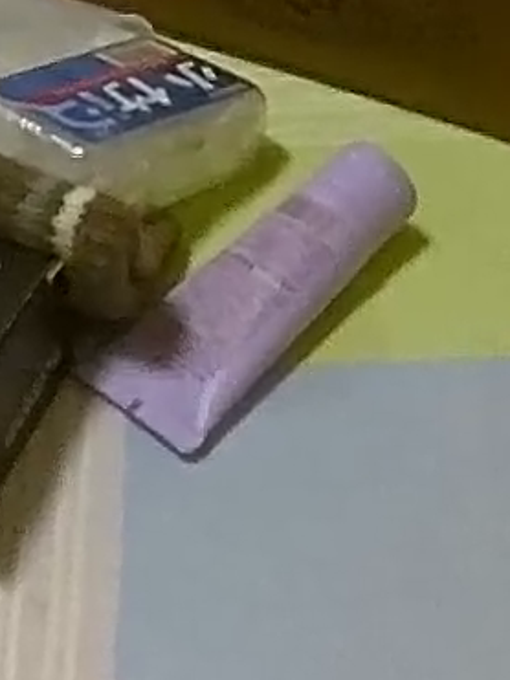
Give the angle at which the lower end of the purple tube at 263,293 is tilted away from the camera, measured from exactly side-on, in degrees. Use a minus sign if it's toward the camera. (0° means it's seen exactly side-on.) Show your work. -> Ends: lower 134,429; upper 391,156
Axis, upper to lower (right, down, forward): (-0.65, 0.68, -0.34)
Result: -22
